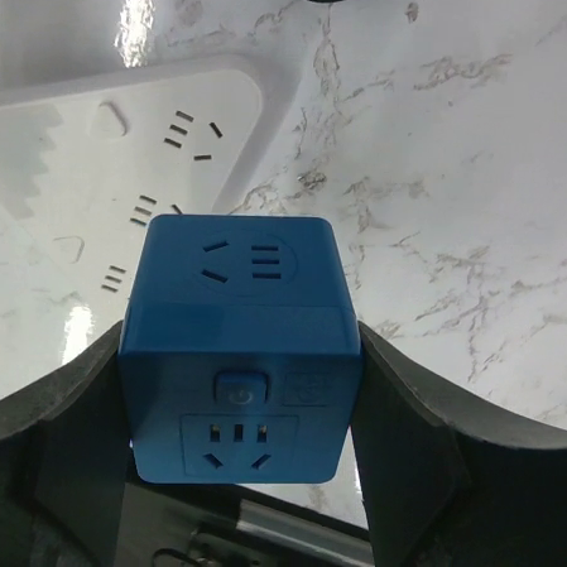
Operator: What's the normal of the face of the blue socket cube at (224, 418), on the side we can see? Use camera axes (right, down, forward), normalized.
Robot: (0.08, 0.59, -0.80)
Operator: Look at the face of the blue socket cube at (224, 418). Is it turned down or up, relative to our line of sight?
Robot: Down
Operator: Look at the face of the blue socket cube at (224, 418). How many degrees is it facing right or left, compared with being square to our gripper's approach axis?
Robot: 1 degree right
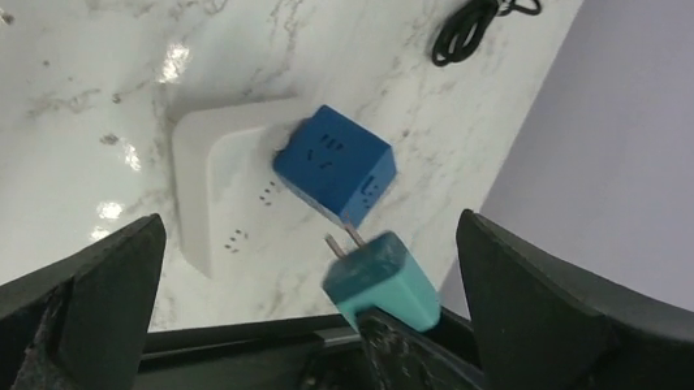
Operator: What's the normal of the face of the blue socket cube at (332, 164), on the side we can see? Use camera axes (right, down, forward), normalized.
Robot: (-0.18, -0.29, -0.94)
